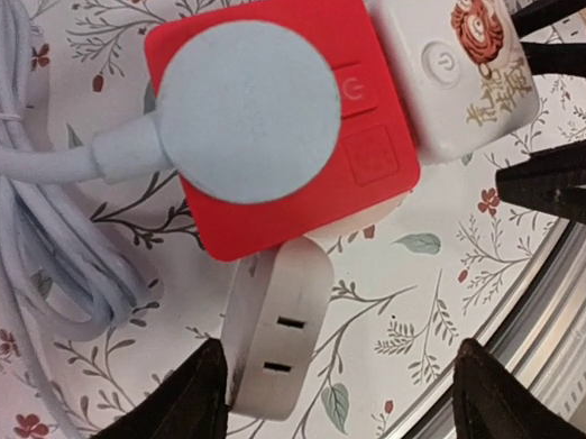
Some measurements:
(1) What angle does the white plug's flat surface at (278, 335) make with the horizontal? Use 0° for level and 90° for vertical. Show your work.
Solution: Normal (right, down, forward): (0.21, 0.11, -0.97)
Up: (0.27, 0.02, -0.96)
Result: 6 deg
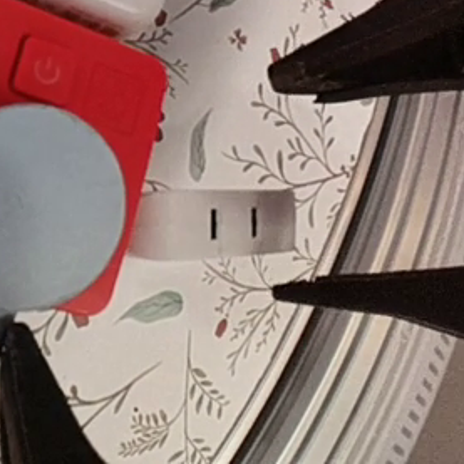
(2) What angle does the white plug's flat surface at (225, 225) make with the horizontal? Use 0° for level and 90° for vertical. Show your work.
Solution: Normal (right, down, forward): (0.65, 0.04, -0.75)
Up: (0.66, 0.02, -0.75)
Result: 1 deg
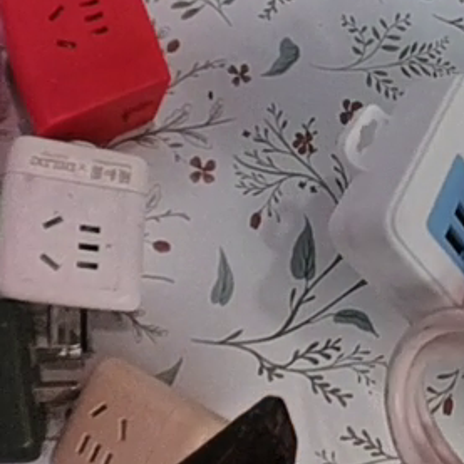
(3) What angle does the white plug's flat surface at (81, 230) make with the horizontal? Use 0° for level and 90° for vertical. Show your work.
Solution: Normal (right, down, forward): (0.25, -0.11, -0.96)
Up: (0.24, -0.13, -0.96)
Result: 1 deg
